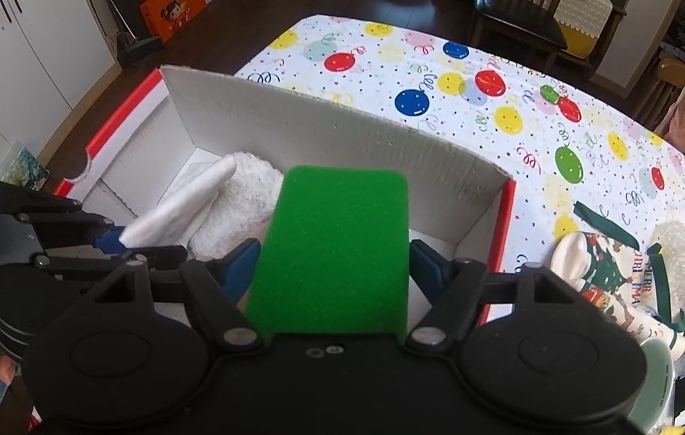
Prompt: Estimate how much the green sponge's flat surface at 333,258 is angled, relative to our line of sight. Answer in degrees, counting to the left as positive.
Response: 1

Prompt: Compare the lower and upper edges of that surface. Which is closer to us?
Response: lower

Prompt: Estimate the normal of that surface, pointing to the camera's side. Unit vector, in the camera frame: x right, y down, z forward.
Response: x=0.01, y=-0.47, z=-0.88

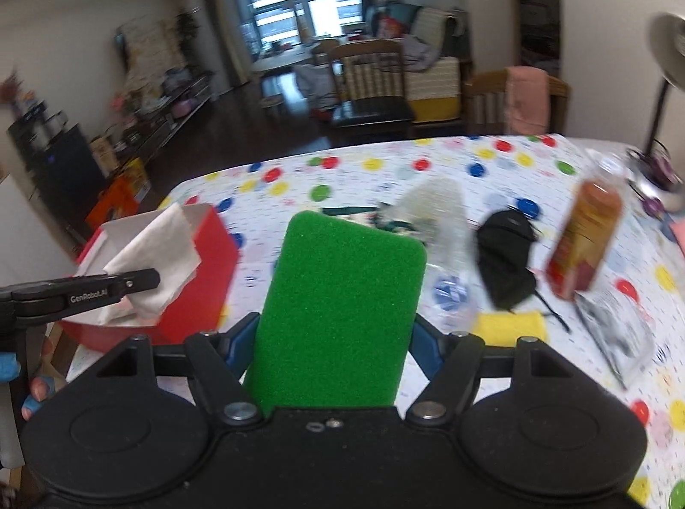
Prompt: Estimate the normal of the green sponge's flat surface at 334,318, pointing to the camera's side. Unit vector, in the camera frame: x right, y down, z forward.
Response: x=0.00, y=-0.26, z=-0.96

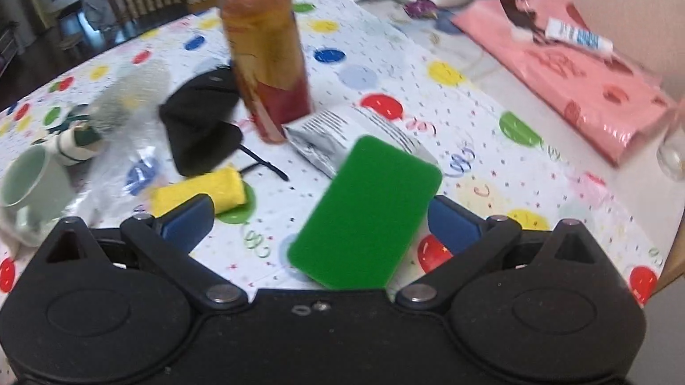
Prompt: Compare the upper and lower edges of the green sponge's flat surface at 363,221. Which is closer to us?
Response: lower

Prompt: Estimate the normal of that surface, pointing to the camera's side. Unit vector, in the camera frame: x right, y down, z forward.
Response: x=-0.15, y=-0.27, z=-0.95

